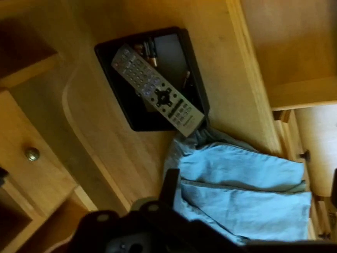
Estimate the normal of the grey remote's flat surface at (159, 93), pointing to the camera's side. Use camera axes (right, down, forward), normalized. [-0.42, 0.08, -0.90]
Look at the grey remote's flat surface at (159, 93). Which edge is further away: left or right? The left edge
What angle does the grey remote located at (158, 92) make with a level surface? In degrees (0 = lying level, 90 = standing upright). 17 deg
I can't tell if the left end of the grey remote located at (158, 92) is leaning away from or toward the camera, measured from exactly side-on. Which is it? Away from the camera
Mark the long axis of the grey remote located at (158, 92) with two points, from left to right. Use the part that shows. (117, 50) and (196, 129)
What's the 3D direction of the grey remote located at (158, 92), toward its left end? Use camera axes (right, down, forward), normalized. [-0.68, -0.69, 0.26]
